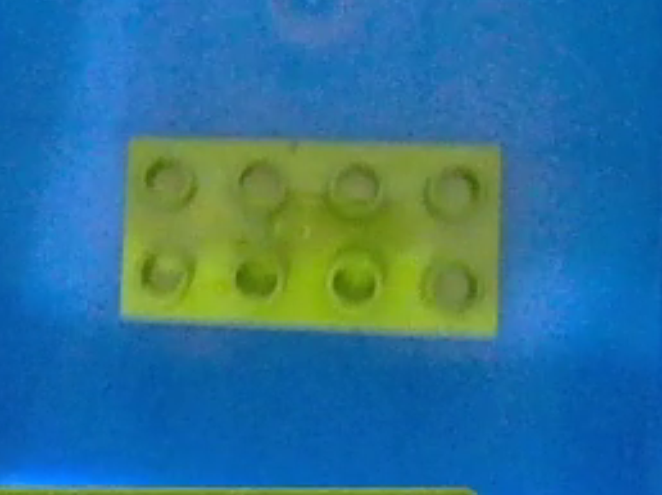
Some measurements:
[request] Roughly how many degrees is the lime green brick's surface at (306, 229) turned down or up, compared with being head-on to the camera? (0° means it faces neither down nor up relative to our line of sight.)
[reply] 3 deg up.
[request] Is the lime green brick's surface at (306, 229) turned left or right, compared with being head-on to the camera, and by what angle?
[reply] 0 deg.
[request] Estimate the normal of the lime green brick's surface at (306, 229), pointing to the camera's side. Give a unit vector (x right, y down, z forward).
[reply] (0.03, -0.03, -1.00)
